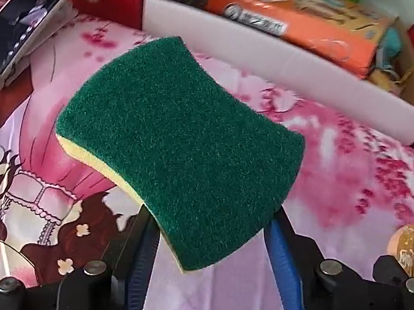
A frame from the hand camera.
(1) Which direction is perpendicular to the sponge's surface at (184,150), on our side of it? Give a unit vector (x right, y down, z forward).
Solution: (0.15, -0.34, -0.93)
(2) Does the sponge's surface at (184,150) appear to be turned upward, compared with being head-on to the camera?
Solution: yes
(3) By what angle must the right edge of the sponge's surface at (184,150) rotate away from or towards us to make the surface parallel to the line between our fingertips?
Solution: turn it towards us by 8 deg
